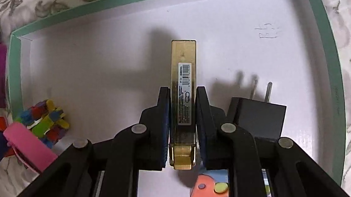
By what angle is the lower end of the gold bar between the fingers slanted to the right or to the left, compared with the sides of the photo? 1° right
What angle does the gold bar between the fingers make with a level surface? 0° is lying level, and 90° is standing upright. 3°
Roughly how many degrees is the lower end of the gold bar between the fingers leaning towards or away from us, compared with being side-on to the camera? 4° away
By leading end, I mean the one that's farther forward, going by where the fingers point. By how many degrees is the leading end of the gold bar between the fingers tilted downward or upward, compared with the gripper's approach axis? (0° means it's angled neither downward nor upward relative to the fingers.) 60° up
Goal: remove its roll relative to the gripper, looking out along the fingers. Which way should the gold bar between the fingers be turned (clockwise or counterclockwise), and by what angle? turn it 1° CW
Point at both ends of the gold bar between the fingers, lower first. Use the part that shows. column 183, row 169 and column 182, row 40
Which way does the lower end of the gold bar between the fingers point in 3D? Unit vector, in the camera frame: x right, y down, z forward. x=0.01, y=1.00, z=0.02
